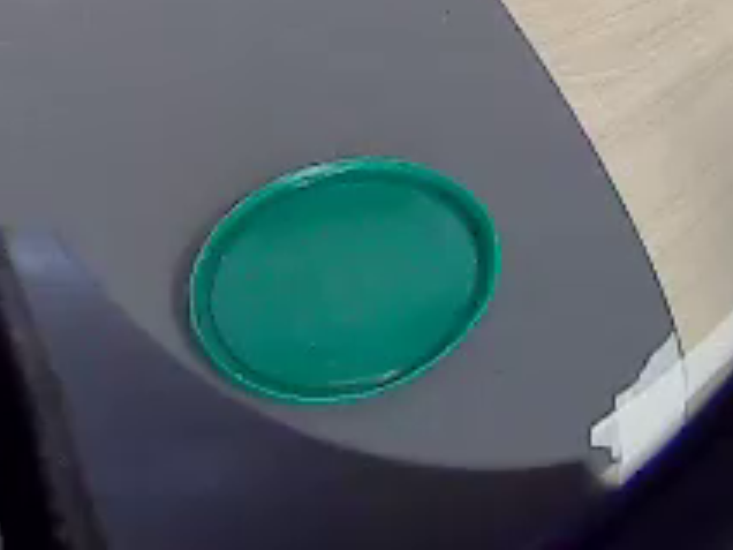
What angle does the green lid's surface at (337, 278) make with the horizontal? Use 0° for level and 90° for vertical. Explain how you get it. Normal (right, down, forward): [0.16, -0.50, -0.85]
Up: [0.18, -0.51, -0.84]
Result: 1 degree
